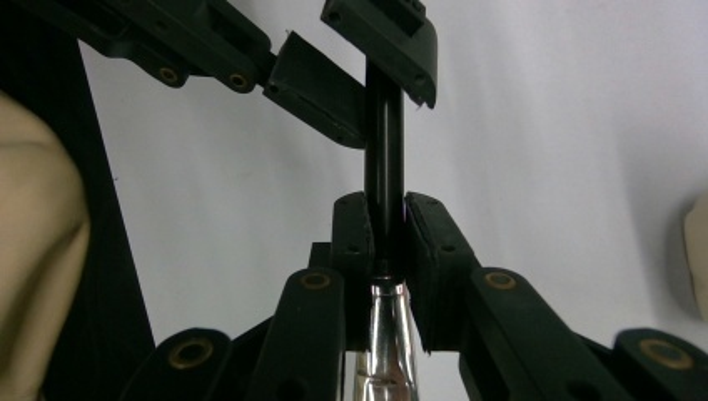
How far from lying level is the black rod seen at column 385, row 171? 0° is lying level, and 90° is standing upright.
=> 6°
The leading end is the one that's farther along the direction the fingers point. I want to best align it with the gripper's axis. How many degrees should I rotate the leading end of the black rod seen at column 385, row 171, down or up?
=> turn it down by 68°
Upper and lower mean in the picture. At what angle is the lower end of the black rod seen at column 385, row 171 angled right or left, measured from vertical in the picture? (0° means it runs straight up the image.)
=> right by 2°
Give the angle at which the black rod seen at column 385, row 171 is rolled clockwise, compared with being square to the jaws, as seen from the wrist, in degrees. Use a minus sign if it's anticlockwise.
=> -2
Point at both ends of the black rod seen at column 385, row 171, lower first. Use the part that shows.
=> column 389, row 276 and column 380, row 61
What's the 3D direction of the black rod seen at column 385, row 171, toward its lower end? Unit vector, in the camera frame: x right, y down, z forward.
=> x=0.03, y=1.00, z=-0.07
